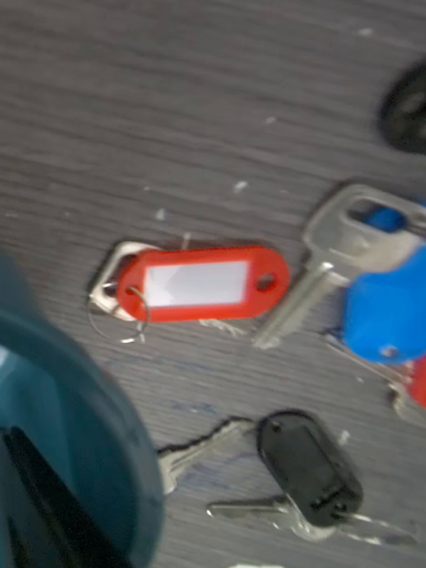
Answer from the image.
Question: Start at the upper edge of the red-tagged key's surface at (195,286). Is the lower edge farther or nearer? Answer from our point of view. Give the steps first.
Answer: Normal (right, down, forward): x=0.46, y=0.50, z=-0.73
Result: Farther

